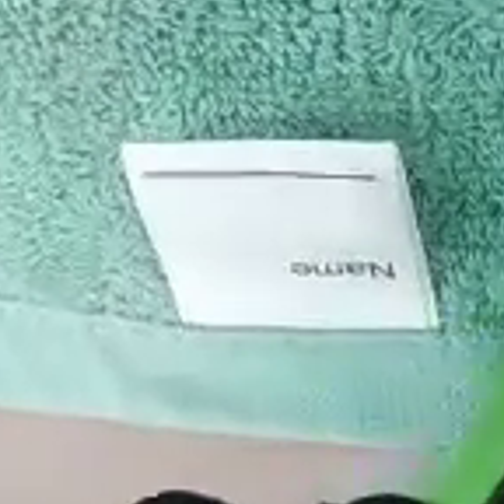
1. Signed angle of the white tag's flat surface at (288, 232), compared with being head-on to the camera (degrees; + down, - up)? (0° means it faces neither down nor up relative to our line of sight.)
26
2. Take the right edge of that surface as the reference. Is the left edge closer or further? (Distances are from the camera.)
further
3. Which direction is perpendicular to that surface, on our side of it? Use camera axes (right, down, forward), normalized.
x=-0.28, y=0.43, z=-0.86
